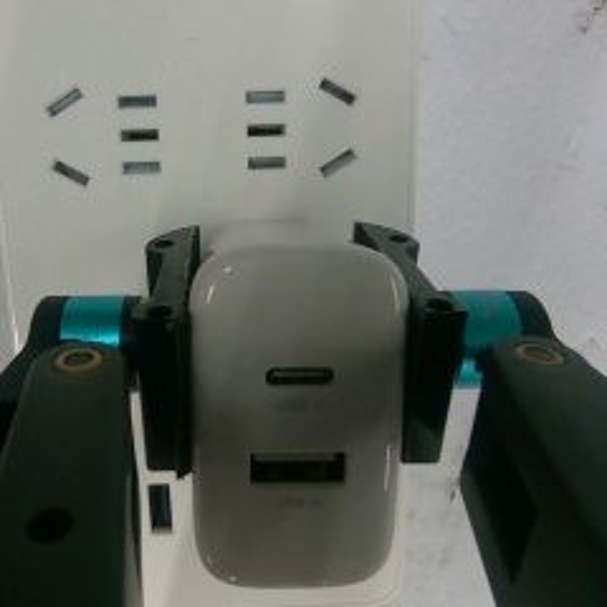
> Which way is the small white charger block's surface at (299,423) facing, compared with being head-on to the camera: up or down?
Down.
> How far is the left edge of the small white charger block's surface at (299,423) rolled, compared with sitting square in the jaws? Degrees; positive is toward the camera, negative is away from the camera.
0
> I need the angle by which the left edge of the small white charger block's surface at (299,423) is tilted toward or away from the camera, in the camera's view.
7° toward the camera.
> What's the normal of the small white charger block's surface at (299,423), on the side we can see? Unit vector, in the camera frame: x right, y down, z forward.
(0.13, 0.23, -0.96)
